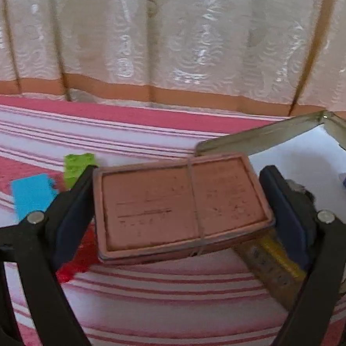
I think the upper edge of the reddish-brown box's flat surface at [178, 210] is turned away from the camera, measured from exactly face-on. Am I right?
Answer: yes
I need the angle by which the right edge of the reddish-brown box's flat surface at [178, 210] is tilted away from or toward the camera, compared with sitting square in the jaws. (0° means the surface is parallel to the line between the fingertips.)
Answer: 6° away
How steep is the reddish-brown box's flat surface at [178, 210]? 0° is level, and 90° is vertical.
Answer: 20°
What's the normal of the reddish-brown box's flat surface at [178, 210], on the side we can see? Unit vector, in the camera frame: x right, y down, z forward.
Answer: [0.09, -0.46, -0.88]
